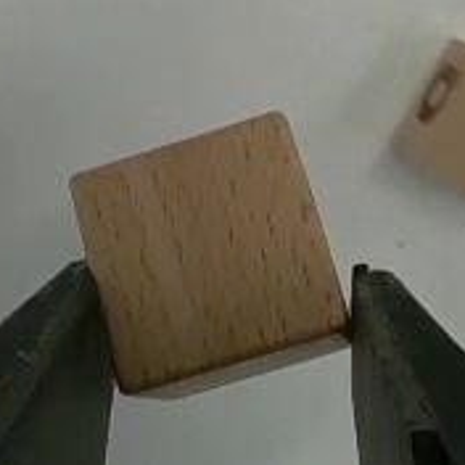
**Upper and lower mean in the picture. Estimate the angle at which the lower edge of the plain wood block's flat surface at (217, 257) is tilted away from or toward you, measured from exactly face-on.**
1 degree toward

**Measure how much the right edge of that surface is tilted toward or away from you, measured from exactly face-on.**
4 degrees toward

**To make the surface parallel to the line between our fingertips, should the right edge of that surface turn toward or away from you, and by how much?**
turn it 1 degree away from me

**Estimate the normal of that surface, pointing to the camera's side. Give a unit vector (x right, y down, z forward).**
x=-0.05, y=-0.04, z=-1.00

